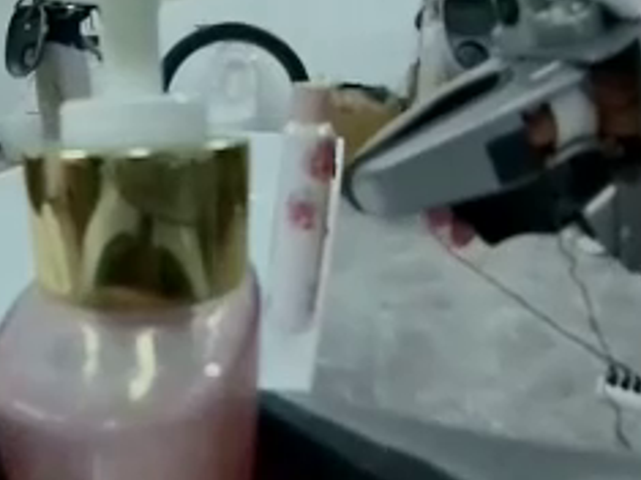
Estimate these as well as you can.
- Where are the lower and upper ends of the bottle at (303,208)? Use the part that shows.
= (288,332) and (311,83)
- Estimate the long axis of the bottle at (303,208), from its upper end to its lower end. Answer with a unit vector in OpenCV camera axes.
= x=-0.11, y=0.93, z=0.34
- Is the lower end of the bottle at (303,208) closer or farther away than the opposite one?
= farther away
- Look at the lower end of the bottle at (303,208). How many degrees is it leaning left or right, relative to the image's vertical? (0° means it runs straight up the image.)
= 5 deg left
